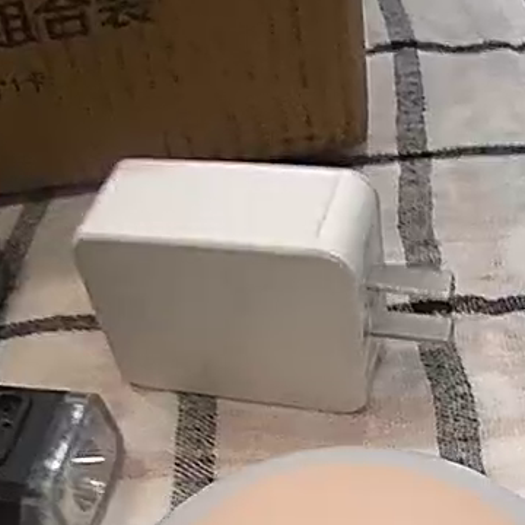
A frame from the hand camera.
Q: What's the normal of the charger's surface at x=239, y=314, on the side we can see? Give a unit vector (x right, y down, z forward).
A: (-0.26, 0.67, -0.69)
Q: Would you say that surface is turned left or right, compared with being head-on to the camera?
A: left
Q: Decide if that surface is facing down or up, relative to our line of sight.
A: down
